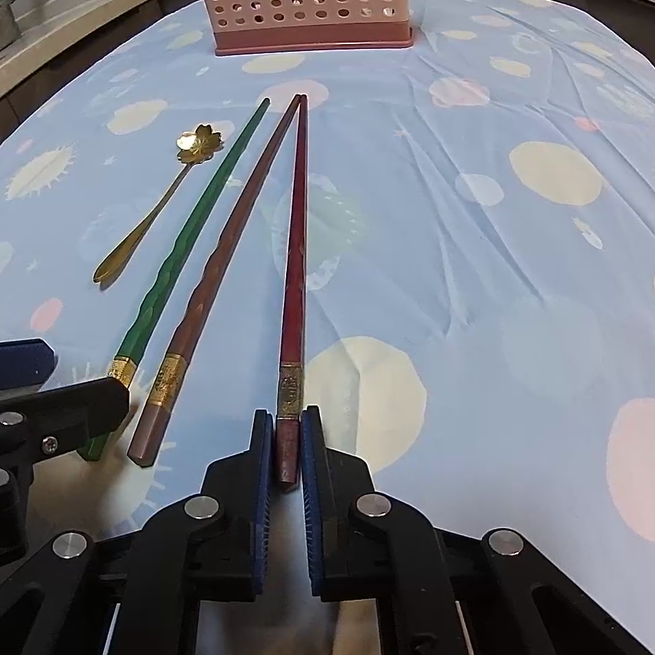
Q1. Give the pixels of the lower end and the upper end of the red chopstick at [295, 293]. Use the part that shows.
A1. [284, 489] and [304, 97]

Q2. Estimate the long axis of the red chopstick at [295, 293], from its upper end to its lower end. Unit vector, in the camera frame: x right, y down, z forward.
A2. [0.01, 0.82, -0.58]

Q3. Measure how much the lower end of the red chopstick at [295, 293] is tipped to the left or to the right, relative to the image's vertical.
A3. 3 degrees to the left.

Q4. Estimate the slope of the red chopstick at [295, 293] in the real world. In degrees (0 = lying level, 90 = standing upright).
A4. 1 degree.

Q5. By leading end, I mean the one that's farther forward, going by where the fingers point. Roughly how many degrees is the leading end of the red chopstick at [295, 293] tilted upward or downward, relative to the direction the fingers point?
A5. 39 degrees upward.

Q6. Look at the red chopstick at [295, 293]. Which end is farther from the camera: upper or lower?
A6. The upper end.

